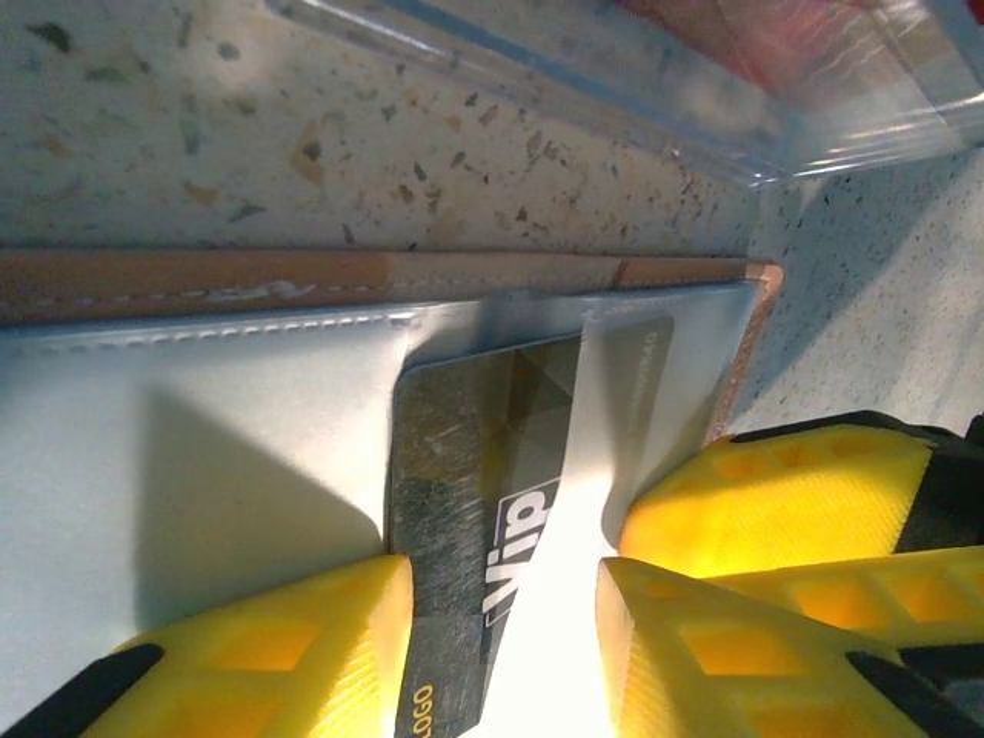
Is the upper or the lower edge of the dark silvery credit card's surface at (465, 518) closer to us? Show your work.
Normal (right, down, forward): x=0.60, y=0.37, z=-0.71
Result: The upper edge.
